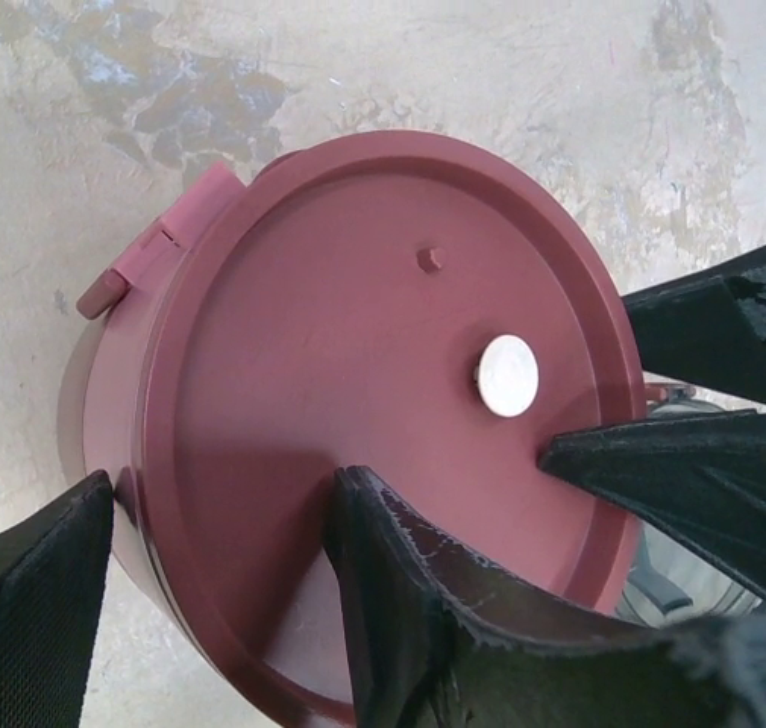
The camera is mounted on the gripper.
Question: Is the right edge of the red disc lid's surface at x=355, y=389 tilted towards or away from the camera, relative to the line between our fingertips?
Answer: Away.

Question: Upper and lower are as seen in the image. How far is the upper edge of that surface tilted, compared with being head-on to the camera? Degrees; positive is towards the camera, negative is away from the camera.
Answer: -2

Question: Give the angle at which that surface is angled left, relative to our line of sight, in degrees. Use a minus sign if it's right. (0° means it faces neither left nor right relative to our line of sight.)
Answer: -32

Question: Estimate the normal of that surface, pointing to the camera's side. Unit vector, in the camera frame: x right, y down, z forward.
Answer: [0.56, -0.07, -0.82]

